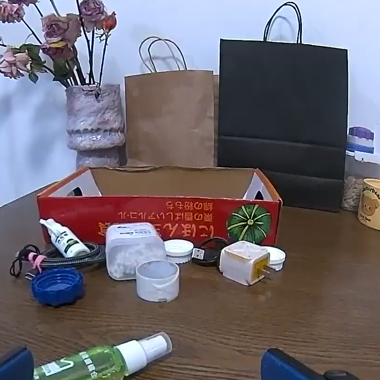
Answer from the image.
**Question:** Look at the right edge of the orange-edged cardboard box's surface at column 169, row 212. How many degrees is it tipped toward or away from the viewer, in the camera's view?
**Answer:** 6° toward

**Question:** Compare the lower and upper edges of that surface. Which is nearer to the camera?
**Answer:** Upper

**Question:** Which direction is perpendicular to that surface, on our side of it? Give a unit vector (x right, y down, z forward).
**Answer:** (-0.05, 0.27, -0.96)

